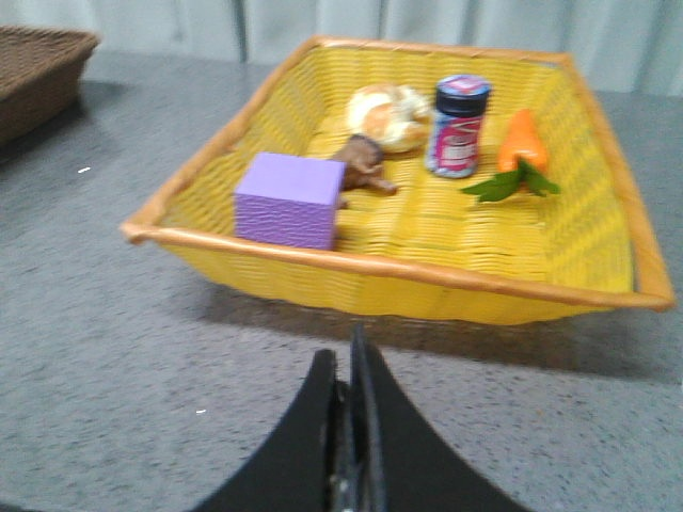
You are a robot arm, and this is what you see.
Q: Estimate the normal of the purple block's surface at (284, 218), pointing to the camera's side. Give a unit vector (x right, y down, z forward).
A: (-0.13, 0.54, -0.83)
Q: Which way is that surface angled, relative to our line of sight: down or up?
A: Down
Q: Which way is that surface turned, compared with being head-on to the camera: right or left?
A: Left
